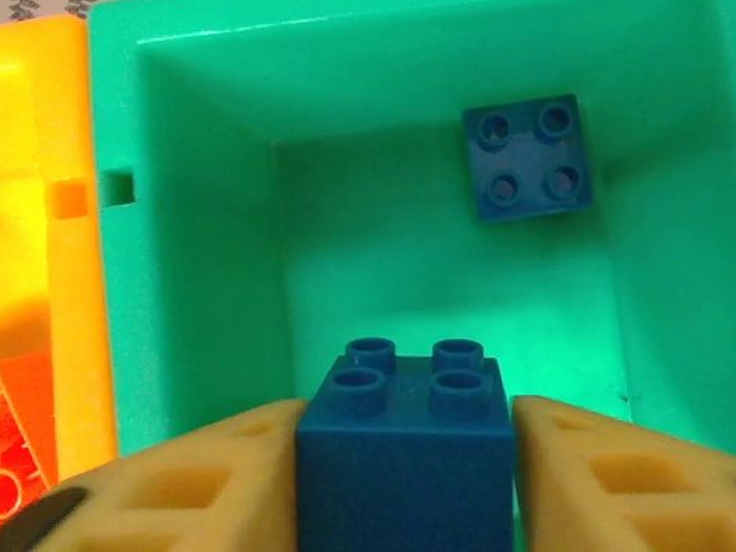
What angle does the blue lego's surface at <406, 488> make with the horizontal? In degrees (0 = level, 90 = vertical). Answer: 11 degrees.
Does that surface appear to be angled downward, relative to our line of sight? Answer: Yes.
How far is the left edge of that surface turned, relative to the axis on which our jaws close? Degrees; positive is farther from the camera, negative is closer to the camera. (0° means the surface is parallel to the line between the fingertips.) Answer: 4
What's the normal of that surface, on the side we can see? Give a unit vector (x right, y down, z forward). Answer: (-0.13, 0.19, -0.97)
